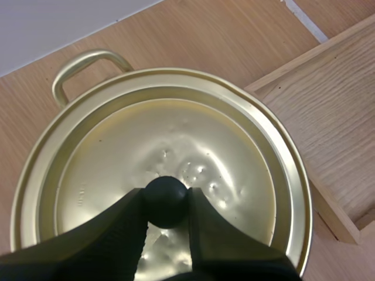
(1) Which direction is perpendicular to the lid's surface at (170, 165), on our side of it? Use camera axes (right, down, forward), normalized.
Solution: x=-0.01, y=-0.20, z=-0.98
